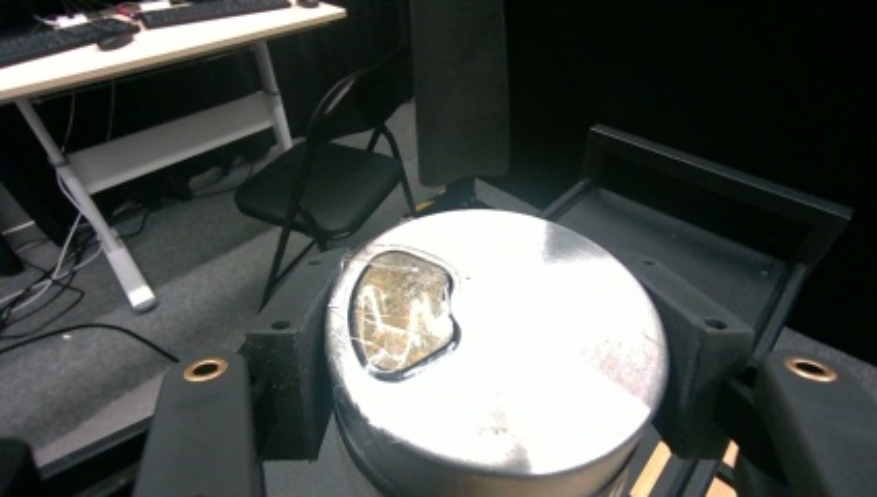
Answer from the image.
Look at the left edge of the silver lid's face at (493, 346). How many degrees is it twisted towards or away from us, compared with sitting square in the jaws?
Towards by 1°
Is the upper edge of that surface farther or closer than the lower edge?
Farther
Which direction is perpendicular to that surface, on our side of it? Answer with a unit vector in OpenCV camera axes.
(0.01, -0.70, -0.71)
